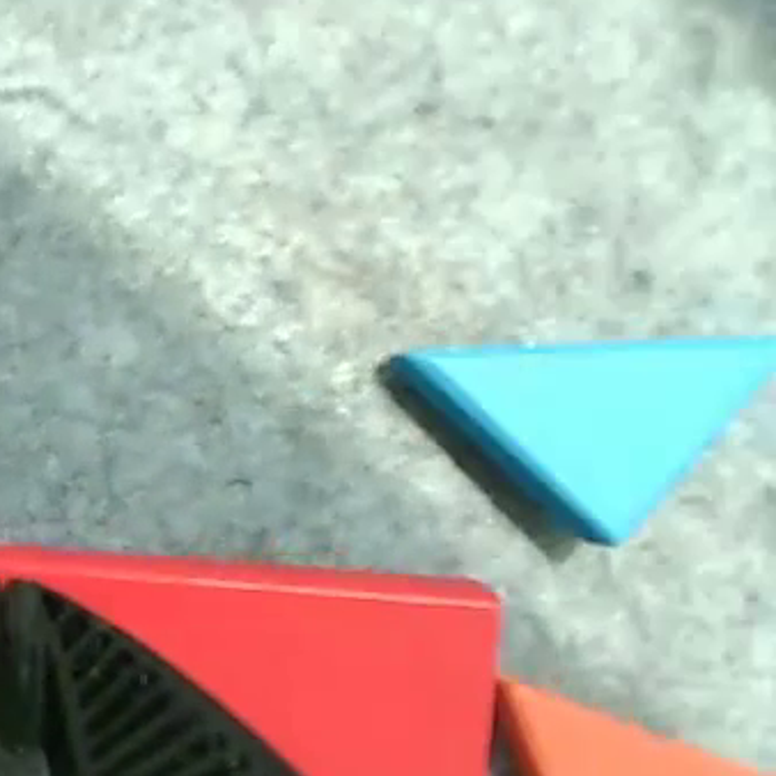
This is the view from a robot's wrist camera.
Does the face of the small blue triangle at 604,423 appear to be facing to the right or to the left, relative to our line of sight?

To the right

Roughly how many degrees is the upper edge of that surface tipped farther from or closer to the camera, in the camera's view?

Farther from the camera by 1 deg

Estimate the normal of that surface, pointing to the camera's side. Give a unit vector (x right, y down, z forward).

(0.32, -0.05, -0.95)

